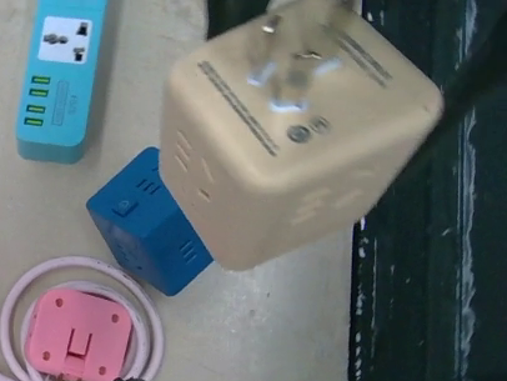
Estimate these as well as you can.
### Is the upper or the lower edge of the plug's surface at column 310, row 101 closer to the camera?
the lower edge

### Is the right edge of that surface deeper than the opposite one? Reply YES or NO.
YES

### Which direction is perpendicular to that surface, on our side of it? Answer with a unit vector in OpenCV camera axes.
[0.18, -0.51, -0.84]

